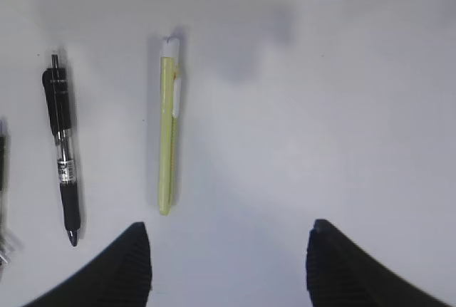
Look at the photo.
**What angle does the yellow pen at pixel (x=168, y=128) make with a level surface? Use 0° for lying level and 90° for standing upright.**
1°

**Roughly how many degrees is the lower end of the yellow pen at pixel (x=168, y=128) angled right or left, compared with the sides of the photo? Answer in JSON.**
{"direction": "left", "degrees": 2}

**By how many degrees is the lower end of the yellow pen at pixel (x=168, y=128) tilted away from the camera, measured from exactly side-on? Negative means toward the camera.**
15

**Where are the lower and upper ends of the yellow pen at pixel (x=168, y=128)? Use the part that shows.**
(x=164, y=214) and (x=172, y=37)

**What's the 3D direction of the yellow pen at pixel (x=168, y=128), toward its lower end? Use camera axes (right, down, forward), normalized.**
x=-0.09, y=0.95, z=0.30

